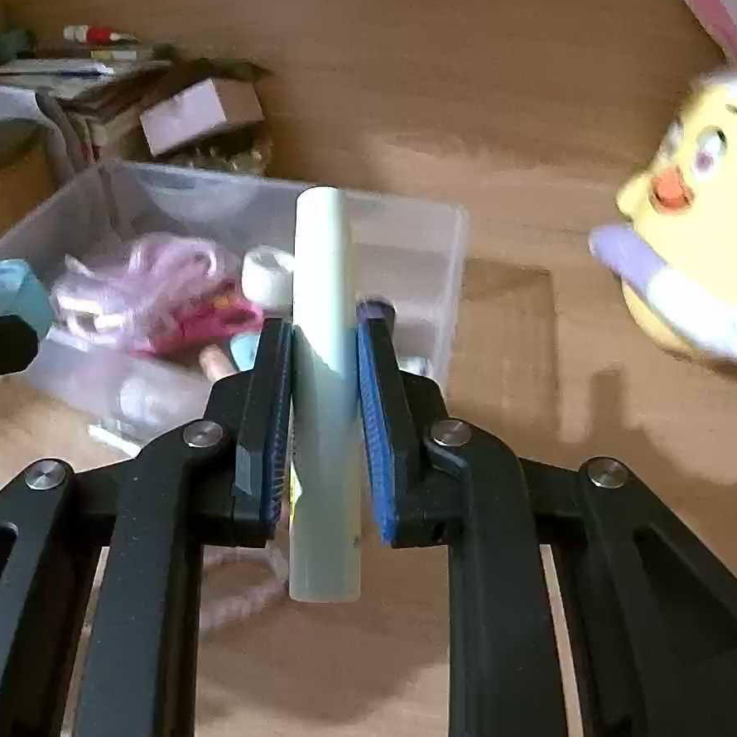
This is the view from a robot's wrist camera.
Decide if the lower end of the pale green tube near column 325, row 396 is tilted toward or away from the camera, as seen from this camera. toward the camera
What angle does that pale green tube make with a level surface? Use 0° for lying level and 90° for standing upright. 22°
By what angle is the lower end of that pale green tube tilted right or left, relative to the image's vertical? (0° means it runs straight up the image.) right by 1°
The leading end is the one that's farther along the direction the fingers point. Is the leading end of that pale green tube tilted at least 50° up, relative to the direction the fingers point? no
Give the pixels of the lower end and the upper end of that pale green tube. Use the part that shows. column 326, row 601 and column 322, row 188
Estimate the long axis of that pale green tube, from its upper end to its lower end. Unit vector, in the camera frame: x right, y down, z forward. x=0.05, y=0.95, z=-0.32
